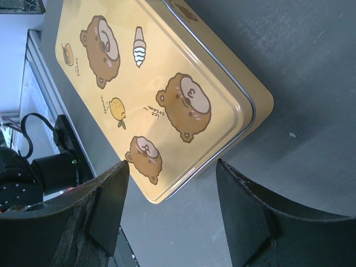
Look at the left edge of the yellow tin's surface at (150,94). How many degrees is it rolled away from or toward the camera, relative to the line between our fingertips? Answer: Away by 40°.
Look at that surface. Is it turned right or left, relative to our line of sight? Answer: Left.
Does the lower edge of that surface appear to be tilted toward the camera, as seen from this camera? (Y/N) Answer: N
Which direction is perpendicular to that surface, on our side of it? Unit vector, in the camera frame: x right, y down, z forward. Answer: x=-0.63, y=0.23, z=-0.74
